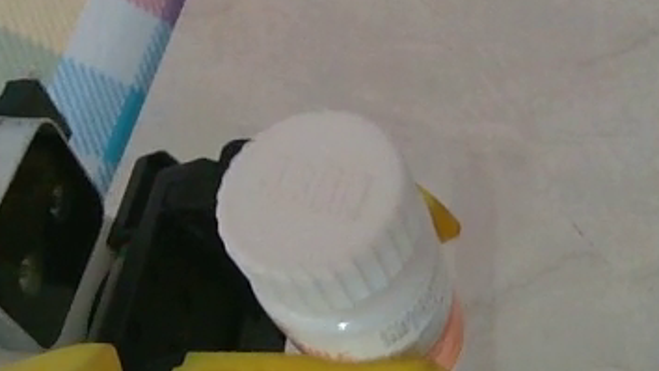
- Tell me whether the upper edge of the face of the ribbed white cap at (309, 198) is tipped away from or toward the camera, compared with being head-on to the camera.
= Away
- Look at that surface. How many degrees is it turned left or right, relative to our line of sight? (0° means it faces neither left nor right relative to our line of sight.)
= 17 degrees left
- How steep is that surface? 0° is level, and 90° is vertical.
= 28 degrees
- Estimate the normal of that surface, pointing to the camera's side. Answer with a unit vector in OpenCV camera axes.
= (-0.24, -0.49, -0.84)
